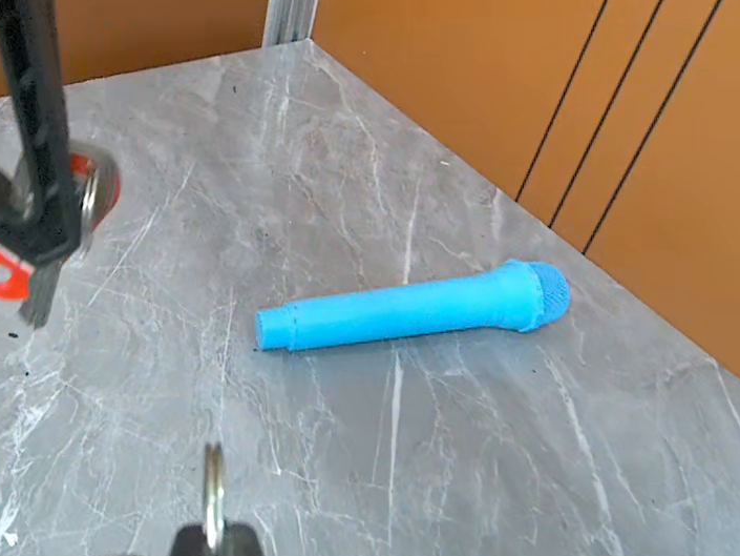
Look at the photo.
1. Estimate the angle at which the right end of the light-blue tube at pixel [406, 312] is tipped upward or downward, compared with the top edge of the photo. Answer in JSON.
{"direction": "up", "degrees": 8}
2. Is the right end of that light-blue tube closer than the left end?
No
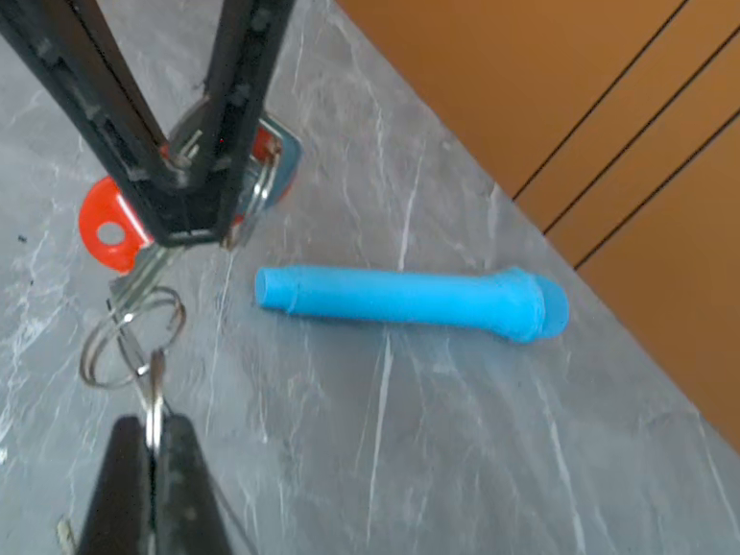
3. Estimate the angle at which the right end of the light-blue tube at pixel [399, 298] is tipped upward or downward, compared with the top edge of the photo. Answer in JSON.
{"direction": "down", "degrees": 4}
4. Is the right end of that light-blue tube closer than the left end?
No
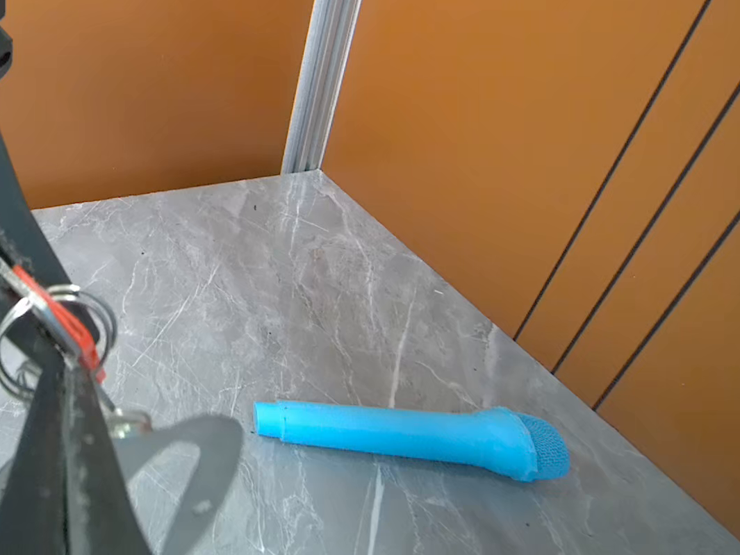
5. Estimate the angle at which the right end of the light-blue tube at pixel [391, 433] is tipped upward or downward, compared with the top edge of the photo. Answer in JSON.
{"direction": "down", "degrees": 6}
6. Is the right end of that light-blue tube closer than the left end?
No
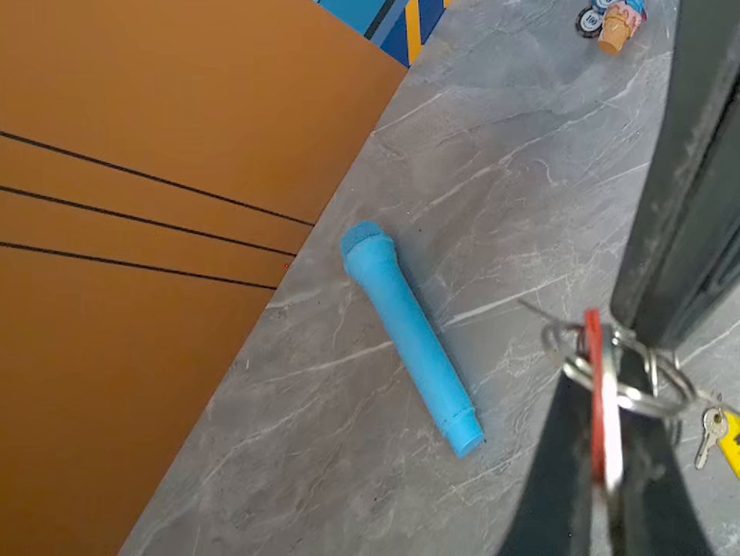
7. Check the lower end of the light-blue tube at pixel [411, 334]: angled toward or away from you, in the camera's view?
Toward
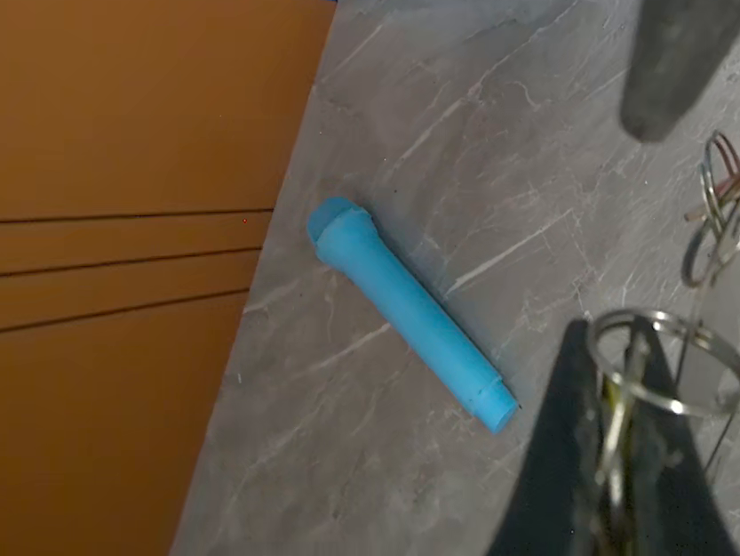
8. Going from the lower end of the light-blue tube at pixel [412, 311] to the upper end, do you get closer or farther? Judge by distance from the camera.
Farther
